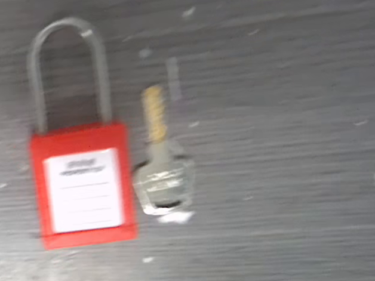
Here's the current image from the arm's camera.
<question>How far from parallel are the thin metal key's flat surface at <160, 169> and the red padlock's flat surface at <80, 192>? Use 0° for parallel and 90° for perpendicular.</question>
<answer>1°</answer>
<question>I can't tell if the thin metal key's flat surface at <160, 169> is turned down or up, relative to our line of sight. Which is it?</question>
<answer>Down</answer>
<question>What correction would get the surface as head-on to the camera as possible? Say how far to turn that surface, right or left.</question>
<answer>Turn it 15° left</answer>
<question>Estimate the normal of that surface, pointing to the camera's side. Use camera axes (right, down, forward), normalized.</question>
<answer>x=0.30, y=0.16, z=-0.94</answer>
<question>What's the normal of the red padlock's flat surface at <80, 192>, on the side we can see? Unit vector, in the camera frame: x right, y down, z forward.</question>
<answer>x=0.30, y=0.17, z=-0.94</answer>
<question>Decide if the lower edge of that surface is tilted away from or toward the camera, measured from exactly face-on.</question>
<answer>Away</answer>
